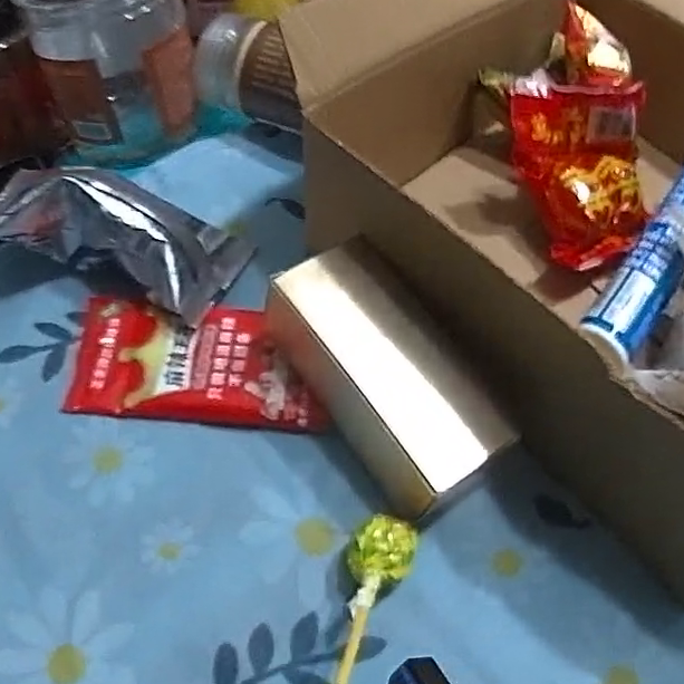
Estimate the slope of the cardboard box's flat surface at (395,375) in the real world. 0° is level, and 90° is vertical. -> 7°
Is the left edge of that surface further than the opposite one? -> No
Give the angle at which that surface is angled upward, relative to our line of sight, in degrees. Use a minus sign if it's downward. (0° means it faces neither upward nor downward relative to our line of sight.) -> 26
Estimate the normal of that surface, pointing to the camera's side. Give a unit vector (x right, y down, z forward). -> (0.12, -0.47, -0.87)
